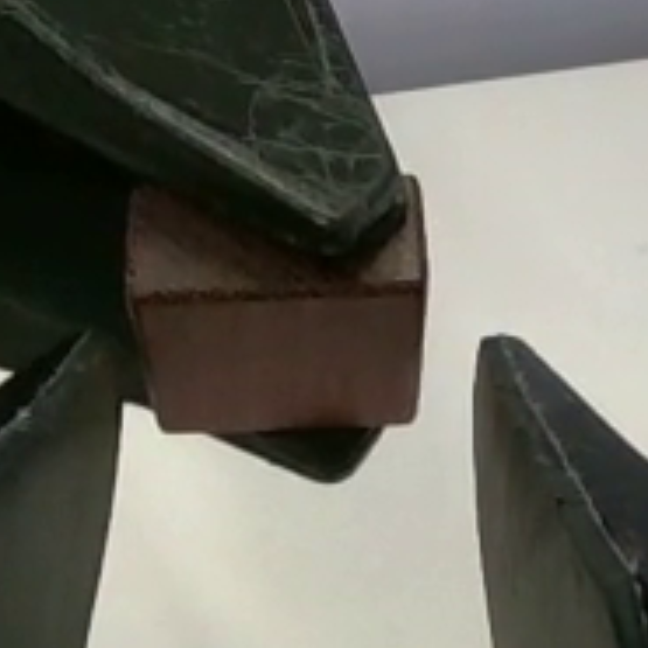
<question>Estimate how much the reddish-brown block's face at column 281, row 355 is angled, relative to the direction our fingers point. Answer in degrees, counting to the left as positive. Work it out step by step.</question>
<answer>Normal (right, down, forward): x=0.00, y=0.79, z=-0.62
Fingers: x=0.02, y=-0.82, z=0.57
Result: -1</answer>
